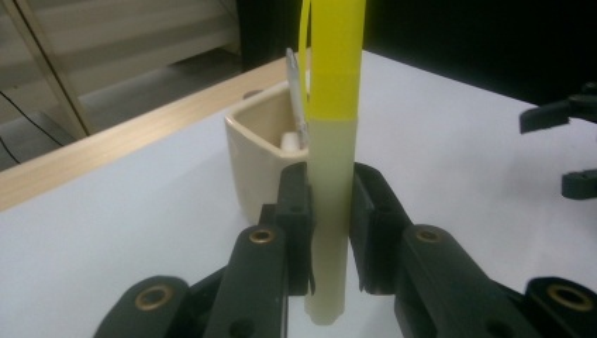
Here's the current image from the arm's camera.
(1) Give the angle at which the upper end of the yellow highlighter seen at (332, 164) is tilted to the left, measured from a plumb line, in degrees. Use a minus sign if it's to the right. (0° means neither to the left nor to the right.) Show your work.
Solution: Ends: upper (337, 0); lower (326, 325)
Axis, lower to upper (right, down, forward): x=-0.01, y=-0.94, z=-0.35
Up: x=0.03, y=-0.74, z=-0.68
Result: 6
